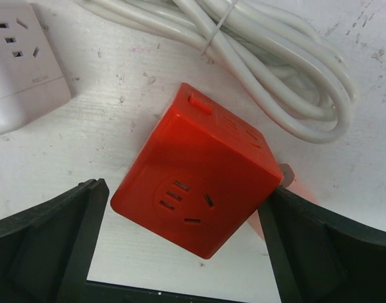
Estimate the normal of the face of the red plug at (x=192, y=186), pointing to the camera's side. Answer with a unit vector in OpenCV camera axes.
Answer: x=-0.05, y=0.39, z=-0.92
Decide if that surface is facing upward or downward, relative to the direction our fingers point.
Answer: upward
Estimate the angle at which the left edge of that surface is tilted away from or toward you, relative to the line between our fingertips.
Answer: 4 deg away from me
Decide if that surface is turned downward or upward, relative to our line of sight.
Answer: downward
